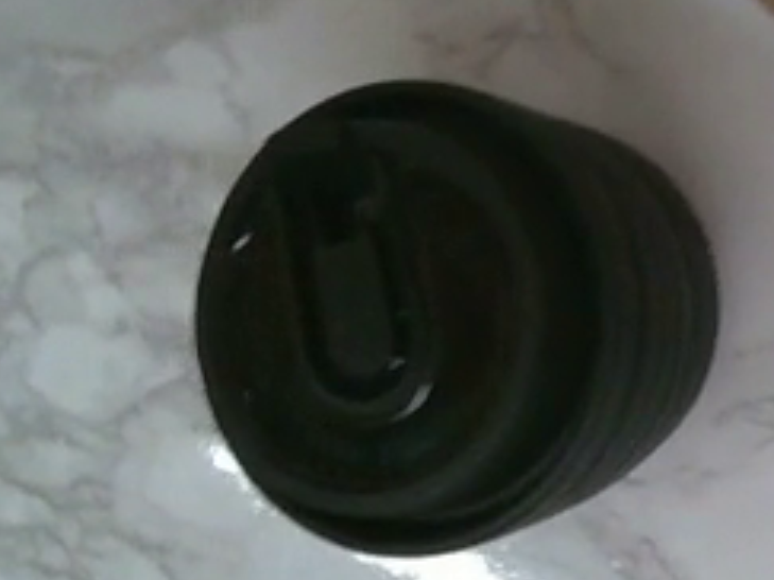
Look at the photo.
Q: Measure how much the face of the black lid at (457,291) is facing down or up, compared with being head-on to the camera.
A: Down by 7 degrees.
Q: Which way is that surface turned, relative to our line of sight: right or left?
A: Left.
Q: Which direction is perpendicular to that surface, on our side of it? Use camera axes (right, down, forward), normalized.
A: (-0.53, 0.10, -0.84)
